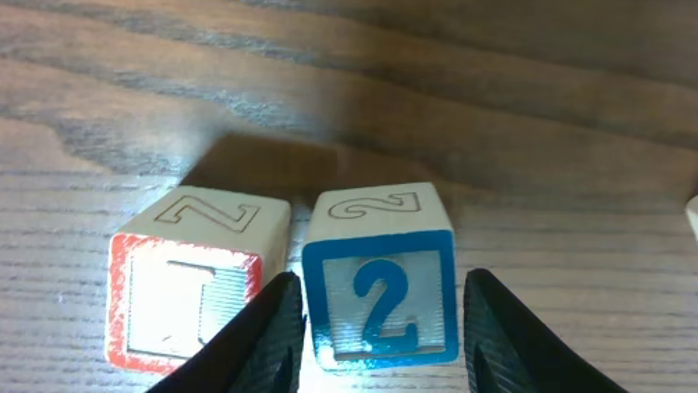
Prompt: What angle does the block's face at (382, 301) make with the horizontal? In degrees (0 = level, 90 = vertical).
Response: 5 degrees

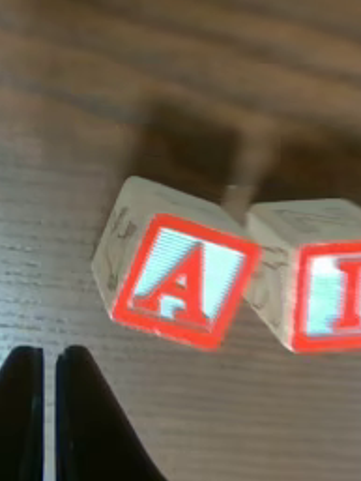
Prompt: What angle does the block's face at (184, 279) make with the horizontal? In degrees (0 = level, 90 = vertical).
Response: 2 degrees

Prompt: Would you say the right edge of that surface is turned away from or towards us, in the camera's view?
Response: Away

